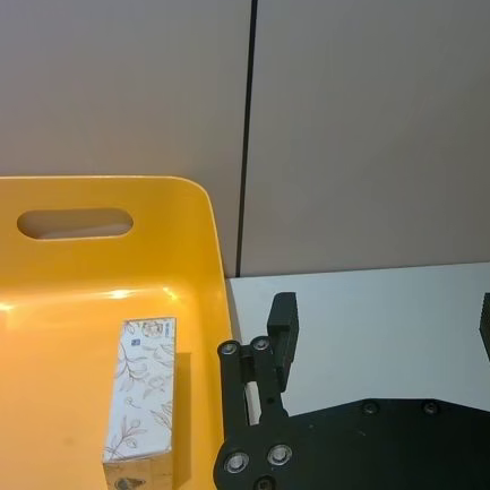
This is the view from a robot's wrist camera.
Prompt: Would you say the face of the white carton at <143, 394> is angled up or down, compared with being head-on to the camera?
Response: Up

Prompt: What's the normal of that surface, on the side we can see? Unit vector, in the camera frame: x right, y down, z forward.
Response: x=0.05, y=-0.75, z=-0.66

